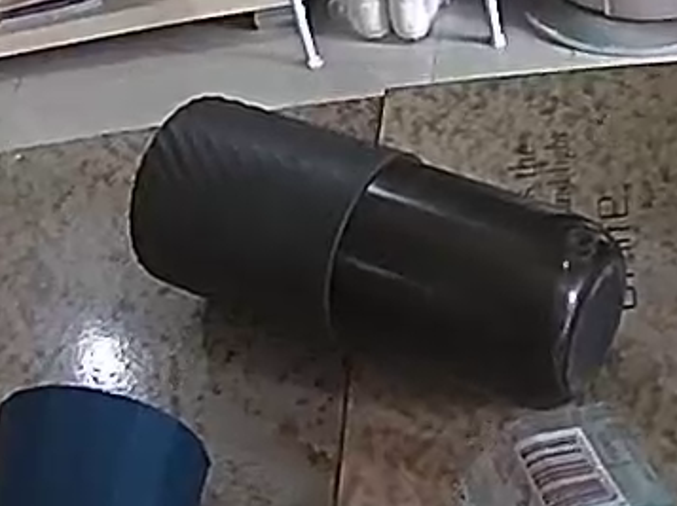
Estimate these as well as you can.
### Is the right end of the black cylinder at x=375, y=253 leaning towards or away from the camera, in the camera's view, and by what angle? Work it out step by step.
Ends: right x=614, y=336; left x=138, y=171
Axis, left to right (right, down, forward): x=0.85, y=0.30, z=-0.44
Result: towards the camera by 26 deg

